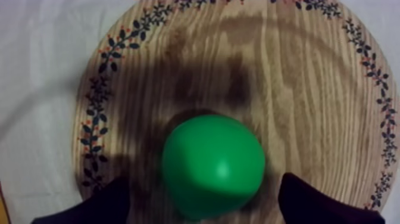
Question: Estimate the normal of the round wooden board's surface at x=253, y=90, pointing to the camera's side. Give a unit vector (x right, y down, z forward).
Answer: (-0.01, 0.01, -1.00)

